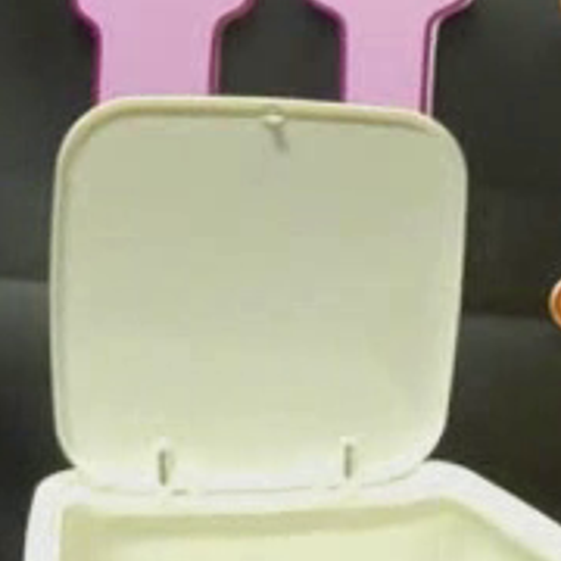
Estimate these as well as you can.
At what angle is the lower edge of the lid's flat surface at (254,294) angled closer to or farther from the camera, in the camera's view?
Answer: 11° farther from the camera
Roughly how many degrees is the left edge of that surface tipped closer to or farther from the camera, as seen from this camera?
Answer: 10° closer to the camera
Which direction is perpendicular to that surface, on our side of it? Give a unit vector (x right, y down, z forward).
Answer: (0.19, 0.16, -0.97)
